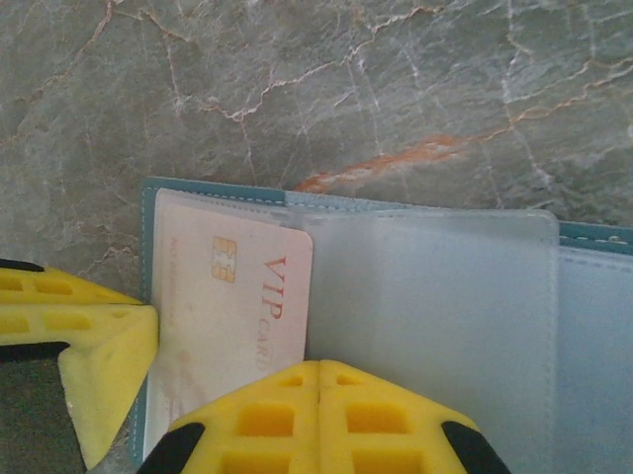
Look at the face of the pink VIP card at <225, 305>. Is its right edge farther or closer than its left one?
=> closer
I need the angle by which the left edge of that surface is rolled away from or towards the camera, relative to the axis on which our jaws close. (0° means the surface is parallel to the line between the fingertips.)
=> away from the camera by 30°
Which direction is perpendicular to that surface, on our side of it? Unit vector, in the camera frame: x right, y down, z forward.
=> x=-0.52, y=0.04, z=-0.86
